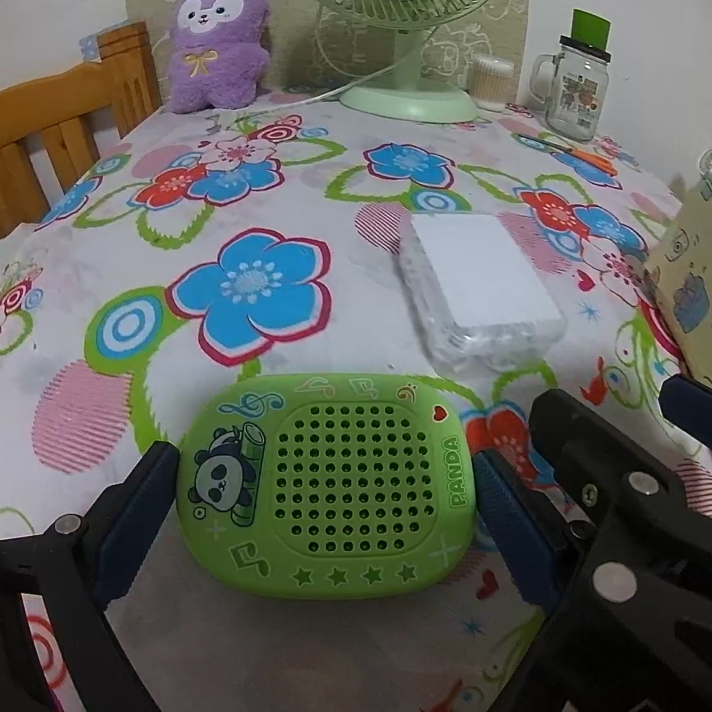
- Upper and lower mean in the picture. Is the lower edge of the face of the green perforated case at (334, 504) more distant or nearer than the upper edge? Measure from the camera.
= Nearer.
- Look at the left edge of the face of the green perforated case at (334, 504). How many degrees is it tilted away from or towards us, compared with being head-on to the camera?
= Towards us by 1°.
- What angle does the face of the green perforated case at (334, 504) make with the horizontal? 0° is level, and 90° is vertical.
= 2°.
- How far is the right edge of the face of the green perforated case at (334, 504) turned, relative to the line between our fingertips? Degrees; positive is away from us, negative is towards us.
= -1
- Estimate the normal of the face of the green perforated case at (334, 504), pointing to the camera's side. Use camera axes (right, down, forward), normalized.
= x=0.07, y=-0.57, z=-0.82
